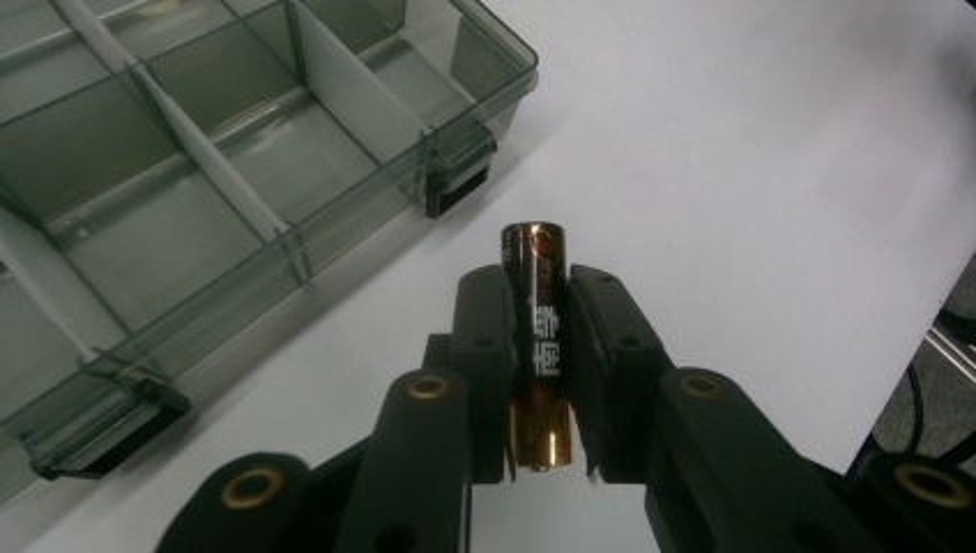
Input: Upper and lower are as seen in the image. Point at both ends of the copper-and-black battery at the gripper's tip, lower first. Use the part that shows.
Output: 544,468 and 534,222
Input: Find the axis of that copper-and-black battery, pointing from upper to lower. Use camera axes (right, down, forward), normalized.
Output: (0.01, 0.96, -0.27)
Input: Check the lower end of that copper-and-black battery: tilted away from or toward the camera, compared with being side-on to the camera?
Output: Toward the camera
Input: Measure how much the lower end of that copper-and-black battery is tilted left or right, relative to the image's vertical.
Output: Right by 2 degrees
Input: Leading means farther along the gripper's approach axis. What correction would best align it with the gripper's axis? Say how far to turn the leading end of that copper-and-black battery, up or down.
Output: Turn it down by 57 degrees
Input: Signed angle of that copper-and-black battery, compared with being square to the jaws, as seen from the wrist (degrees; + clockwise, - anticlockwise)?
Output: -1
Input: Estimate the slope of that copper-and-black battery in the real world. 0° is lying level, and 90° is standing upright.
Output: 4 degrees
